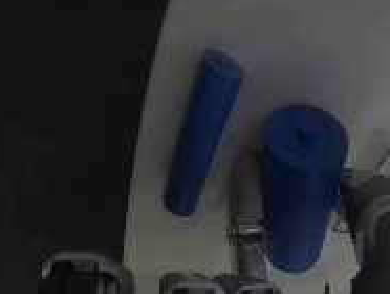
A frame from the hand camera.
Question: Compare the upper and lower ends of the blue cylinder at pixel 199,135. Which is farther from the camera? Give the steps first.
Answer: Ends: upper 227,56; lower 175,214
Axis, lower to upper (right, down, forward): x=0.31, y=-0.79, z=-0.52
Result: Lower.

